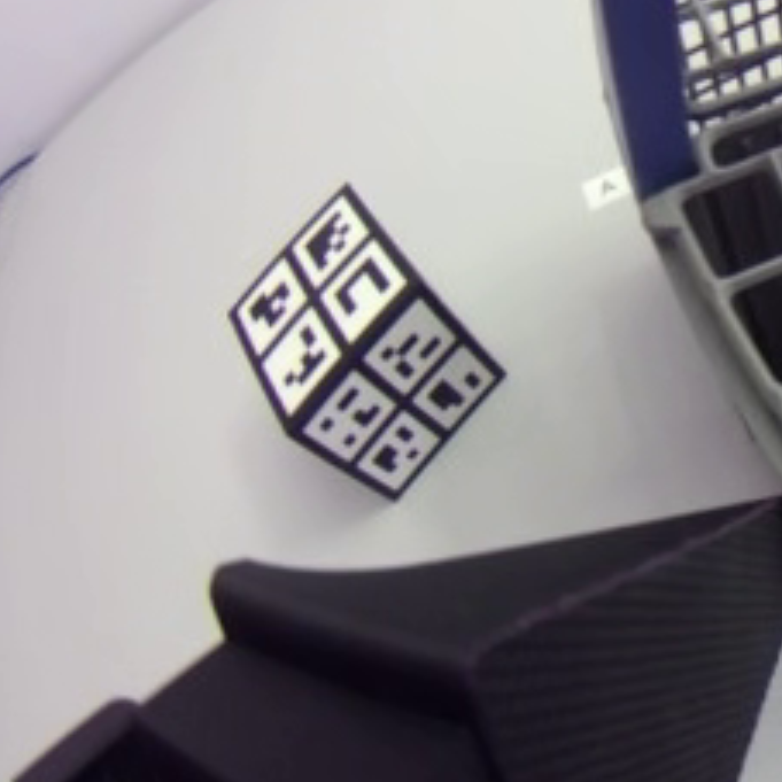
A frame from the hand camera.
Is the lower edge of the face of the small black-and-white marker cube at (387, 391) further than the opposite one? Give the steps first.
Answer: Normal (right, down, forward): [0.46, 0.58, -0.67]
Result: yes
